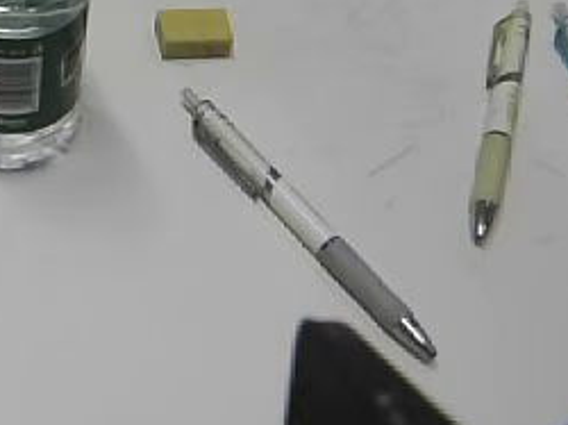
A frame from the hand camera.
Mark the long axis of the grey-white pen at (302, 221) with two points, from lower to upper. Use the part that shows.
(436, 357) and (178, 95)

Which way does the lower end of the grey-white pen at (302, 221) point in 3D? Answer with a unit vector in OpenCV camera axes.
(0.64, 0.67, -0.37)

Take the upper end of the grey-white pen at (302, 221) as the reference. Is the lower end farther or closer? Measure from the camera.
Closer

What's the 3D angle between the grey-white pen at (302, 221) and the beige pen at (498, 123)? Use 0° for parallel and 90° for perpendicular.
55°

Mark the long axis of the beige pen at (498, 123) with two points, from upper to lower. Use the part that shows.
(517, 0) and (480, 245)

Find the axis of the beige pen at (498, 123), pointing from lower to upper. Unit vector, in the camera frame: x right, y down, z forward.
(0.23, -0.72, 0.66)

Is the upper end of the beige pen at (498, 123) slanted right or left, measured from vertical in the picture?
Right

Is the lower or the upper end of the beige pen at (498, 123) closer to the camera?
The lower end

